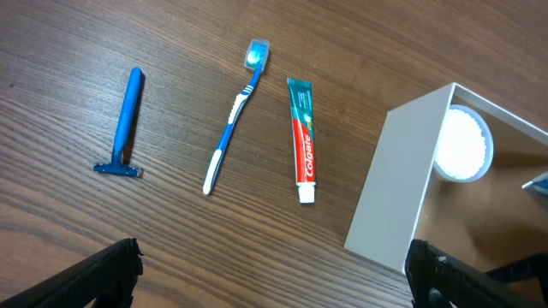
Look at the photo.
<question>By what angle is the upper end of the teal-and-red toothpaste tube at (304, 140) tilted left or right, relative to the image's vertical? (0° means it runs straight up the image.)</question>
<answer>3 degrees left.</answer>
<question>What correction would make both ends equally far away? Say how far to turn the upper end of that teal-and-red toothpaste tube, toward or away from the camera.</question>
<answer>Turn it 14 degrees toward the camera.</answer>
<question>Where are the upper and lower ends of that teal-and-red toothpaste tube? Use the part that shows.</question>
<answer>(300, 77) and (307, 203)</answer>
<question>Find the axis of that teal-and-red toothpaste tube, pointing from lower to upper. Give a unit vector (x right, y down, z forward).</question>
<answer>(-0.04, -0.98, 0.18)</answer>
